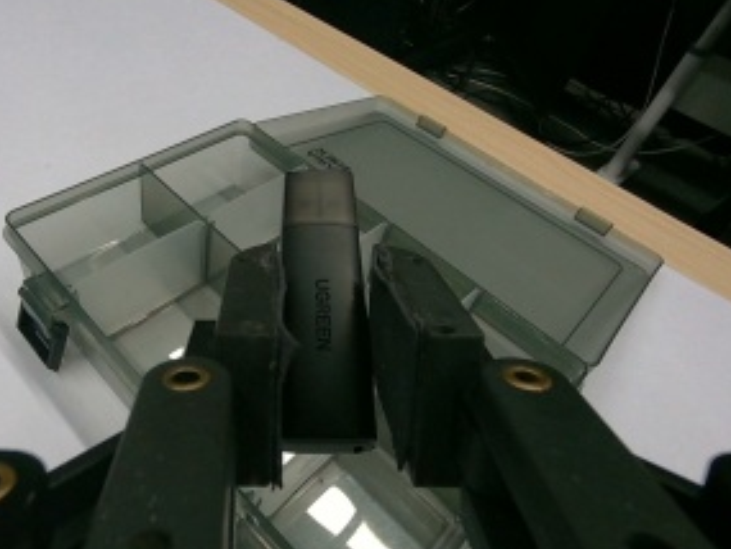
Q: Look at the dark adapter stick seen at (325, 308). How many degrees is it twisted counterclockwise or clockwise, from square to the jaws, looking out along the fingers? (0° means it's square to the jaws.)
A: CCW by 3°
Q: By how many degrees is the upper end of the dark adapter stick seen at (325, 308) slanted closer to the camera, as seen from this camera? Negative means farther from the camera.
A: -18
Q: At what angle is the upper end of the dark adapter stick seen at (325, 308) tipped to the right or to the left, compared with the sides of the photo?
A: Left by 4°
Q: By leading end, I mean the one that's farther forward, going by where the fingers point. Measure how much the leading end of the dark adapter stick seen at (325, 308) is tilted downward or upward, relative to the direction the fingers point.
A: Up by 50°
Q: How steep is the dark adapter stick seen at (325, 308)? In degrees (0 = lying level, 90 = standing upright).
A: 21°
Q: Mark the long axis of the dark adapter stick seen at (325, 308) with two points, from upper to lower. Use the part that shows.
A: (314, 171) and (335, 451)
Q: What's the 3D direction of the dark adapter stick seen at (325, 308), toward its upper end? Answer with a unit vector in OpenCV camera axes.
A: (-0.10, -0.94, 0.34)
